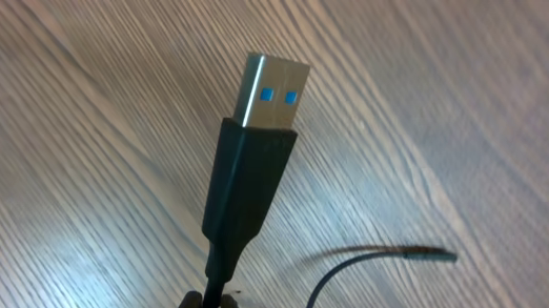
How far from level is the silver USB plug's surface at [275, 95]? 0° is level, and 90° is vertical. 37°.
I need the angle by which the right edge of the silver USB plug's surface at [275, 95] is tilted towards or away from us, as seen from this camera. Away from us by 37°.
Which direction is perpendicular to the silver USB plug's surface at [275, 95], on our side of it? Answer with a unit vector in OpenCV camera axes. x=0.59, y=0.32, z=-0.75
